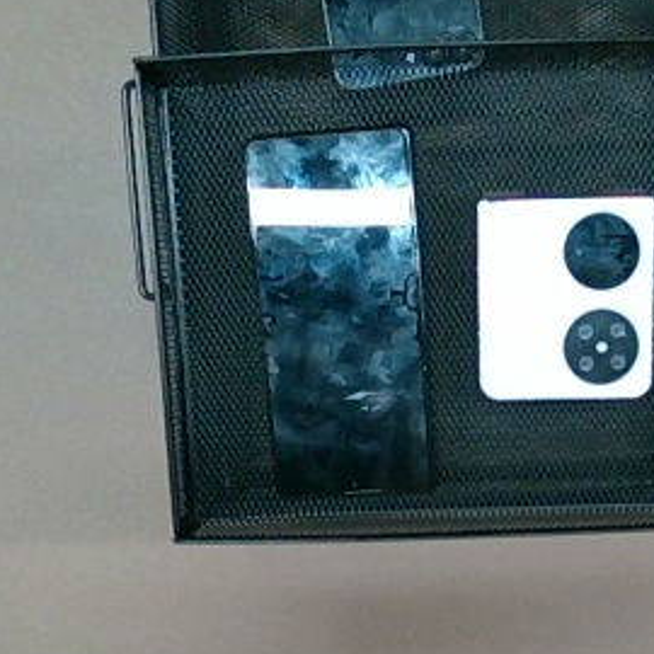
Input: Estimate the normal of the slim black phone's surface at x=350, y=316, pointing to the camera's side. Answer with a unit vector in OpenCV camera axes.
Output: (-0.15, 0.07, -0.99)
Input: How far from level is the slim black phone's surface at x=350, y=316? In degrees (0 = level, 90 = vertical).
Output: 3°
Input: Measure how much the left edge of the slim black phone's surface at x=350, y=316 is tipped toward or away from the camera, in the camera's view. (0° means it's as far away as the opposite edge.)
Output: 7° away
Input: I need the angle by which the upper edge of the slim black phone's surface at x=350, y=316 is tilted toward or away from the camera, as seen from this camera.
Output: 3° toward
